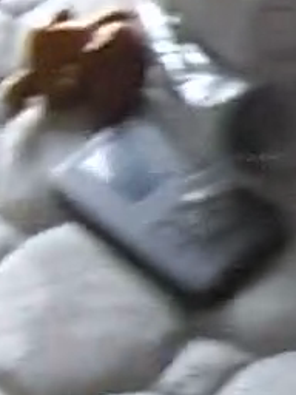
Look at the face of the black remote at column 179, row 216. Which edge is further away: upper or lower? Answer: The upper edge.
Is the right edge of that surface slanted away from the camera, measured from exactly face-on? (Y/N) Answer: N
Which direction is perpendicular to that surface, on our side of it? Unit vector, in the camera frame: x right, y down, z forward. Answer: [-0.32, -0.75, -0.58]
